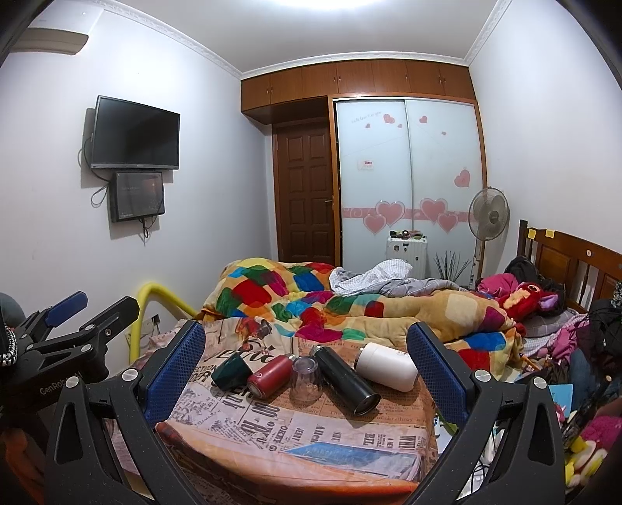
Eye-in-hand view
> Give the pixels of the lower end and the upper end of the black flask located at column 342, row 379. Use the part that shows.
column 370, row 412 and column 314, row 345
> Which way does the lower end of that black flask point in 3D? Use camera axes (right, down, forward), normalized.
[0.43, 0.25, -0.87]
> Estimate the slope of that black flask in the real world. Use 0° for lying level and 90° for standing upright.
2°
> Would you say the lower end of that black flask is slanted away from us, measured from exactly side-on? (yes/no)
no
